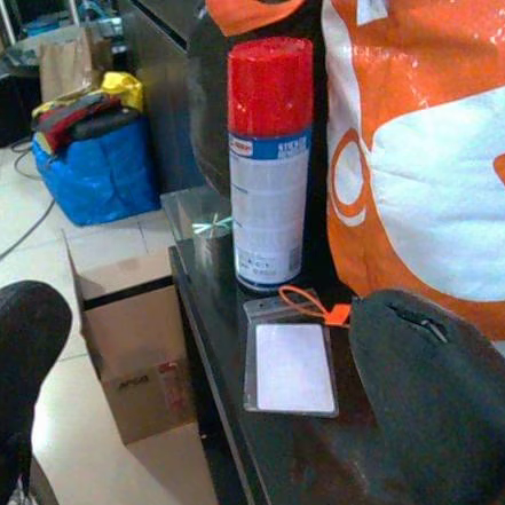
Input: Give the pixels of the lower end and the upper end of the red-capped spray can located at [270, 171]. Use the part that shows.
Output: [270, 291] and [270, 37]
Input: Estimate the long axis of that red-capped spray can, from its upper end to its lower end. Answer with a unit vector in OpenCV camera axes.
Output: x=0.02, y=0.83, z=0.56
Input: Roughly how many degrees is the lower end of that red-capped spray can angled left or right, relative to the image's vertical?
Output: 0°.
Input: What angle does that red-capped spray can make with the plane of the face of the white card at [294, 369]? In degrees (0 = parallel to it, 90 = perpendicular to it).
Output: 85°.
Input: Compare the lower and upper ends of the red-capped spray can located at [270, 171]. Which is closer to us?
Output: The upper end.
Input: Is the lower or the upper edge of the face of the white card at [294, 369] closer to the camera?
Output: The lower edge.
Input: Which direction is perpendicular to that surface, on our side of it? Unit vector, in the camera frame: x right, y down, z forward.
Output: x=-0.01, y=-0.77, z=-0.63
